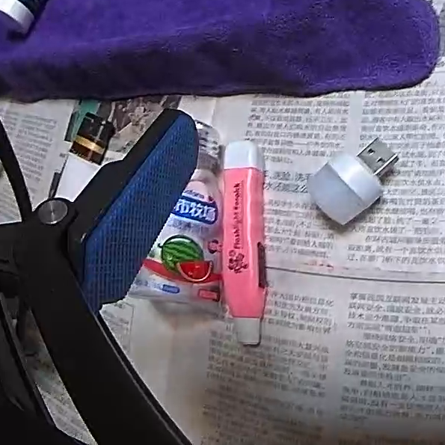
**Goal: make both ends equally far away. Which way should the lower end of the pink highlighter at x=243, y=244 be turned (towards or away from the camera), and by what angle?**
Turn it away from the camera by 8 degrees.

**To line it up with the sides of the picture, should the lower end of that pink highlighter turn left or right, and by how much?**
Turn it left by 2 degrees.

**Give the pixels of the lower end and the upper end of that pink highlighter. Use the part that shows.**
x=249, y=345 and x=243, y=141

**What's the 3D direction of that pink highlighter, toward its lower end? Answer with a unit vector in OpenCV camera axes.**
(-0.04, 0.98, -0.17)

